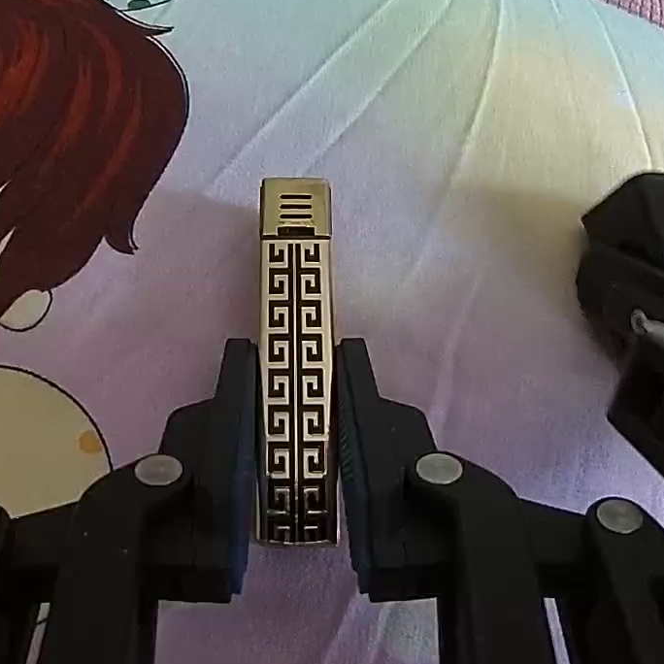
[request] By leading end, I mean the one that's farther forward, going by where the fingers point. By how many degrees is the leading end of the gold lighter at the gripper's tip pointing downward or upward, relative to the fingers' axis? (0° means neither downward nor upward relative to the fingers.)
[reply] Upward by 43 deg
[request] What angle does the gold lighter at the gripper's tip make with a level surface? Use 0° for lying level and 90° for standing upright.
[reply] 0 deg
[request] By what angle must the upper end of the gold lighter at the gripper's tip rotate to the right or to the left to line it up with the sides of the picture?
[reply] 0 deg
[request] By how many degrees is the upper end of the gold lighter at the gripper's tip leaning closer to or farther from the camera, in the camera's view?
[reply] Farther from the camera by 18 deg
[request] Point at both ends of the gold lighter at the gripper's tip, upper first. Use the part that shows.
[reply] (295,177) and (292,545)
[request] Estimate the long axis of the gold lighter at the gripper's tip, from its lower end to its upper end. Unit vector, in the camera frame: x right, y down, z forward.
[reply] (-0.02, -0.94, 0.34)
